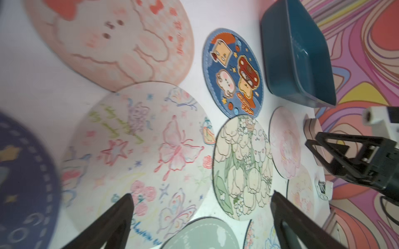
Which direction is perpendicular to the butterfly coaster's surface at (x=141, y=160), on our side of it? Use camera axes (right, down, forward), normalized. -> x=0.58, y=-0.12, z=-0.80
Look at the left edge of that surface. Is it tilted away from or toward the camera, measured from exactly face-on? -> toward the camera
